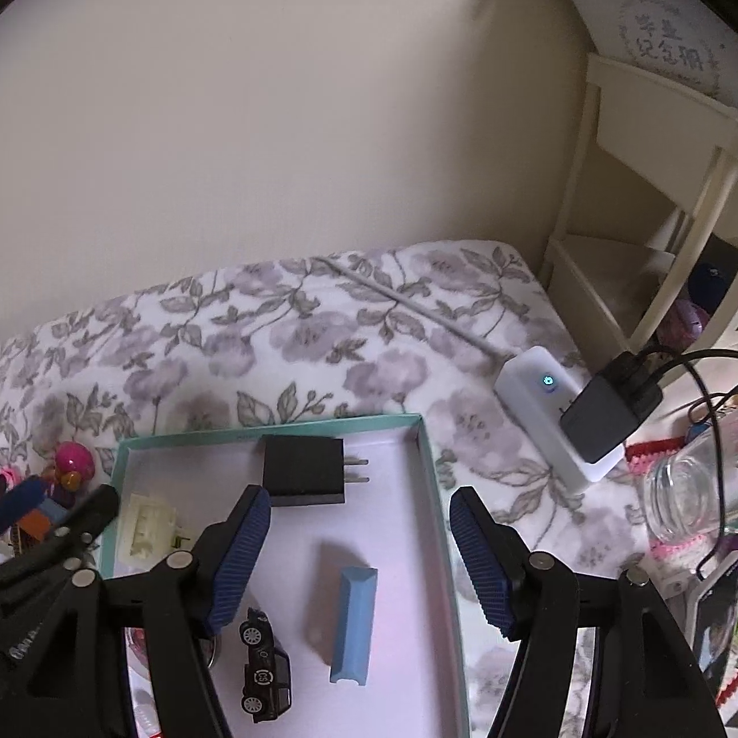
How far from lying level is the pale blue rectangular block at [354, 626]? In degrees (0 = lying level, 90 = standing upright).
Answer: 1 degree
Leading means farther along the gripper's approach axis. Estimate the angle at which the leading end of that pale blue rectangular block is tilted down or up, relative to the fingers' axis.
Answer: 43 degrees up
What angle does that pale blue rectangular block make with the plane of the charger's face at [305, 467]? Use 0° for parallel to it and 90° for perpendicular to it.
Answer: 0 degrees
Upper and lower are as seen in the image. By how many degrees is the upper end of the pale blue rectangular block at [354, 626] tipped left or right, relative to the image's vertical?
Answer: 6 degrees right
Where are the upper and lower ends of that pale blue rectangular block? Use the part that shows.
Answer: [360, 566] and [348, 685]
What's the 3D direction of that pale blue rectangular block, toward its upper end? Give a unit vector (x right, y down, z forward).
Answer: [0.07, -0.80, 0.60]
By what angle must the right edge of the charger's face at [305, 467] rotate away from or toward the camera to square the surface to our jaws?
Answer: Turn it 1 degree toward the camera
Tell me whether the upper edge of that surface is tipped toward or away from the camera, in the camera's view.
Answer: Away
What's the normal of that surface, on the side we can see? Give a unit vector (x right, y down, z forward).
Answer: [0.05, -0.60, -0.80]
